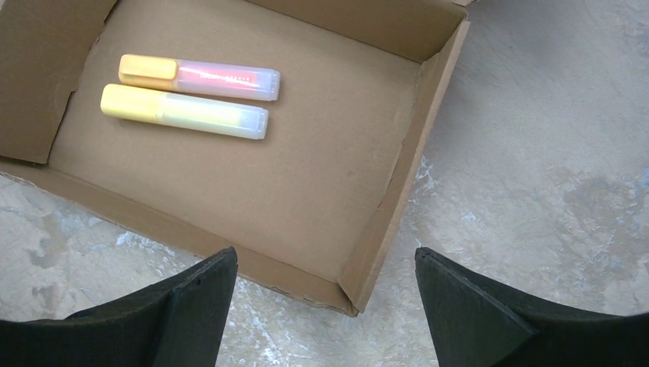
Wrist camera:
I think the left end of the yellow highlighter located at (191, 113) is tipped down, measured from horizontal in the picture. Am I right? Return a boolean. False
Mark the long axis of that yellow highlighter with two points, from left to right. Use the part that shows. (101, 98) and (267, 125)
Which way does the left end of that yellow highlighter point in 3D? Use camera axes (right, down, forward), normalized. x=-0.99, y=-0.16, z=-0.01
